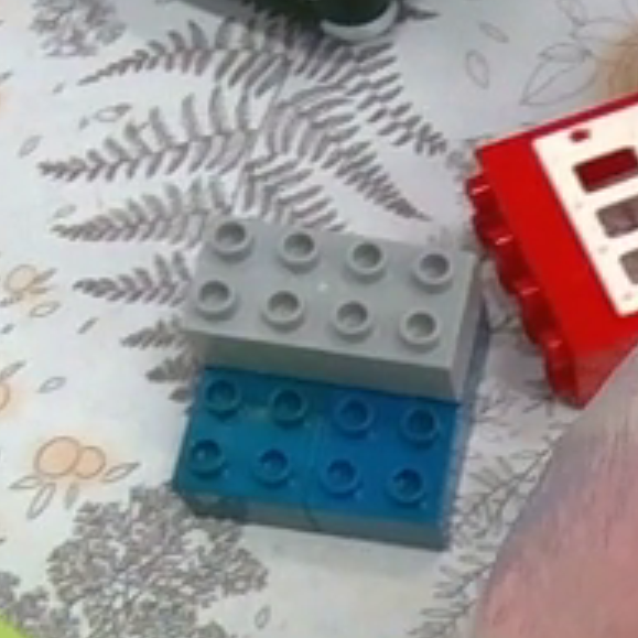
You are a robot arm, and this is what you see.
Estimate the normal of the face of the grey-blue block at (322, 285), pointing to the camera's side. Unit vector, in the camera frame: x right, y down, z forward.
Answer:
x=-0.20, y=-0.45, z=-0.87
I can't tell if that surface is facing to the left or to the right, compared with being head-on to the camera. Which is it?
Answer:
left
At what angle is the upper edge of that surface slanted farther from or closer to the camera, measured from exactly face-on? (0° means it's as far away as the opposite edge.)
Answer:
farther by 29°
